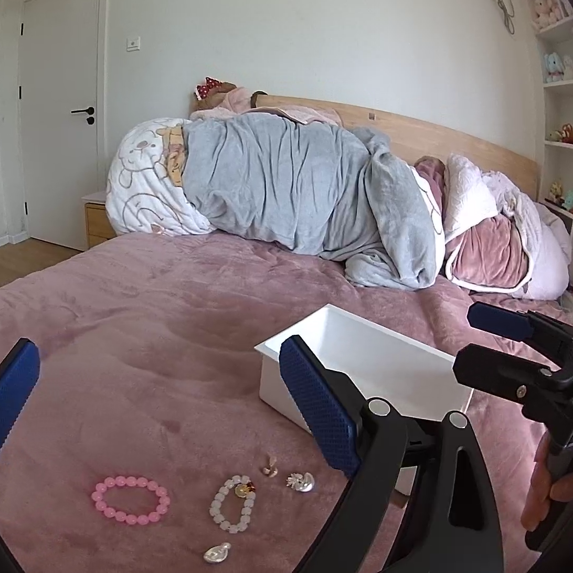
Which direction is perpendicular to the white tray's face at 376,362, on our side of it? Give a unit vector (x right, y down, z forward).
x=-0.62, y=0.26, z=-0.74

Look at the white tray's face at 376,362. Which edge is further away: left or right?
Left

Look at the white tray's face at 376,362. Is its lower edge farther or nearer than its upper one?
Farther

